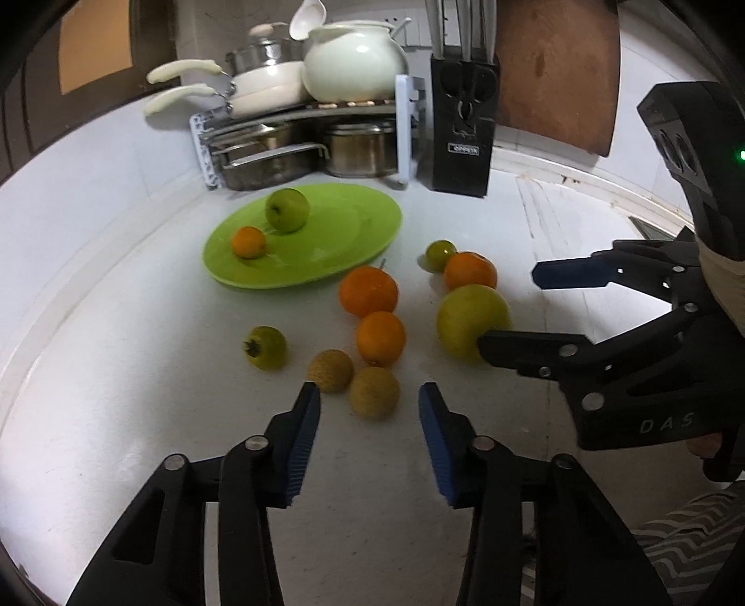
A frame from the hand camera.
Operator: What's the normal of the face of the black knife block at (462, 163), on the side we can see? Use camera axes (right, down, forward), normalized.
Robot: (-0.29, 0.56, -0.77)
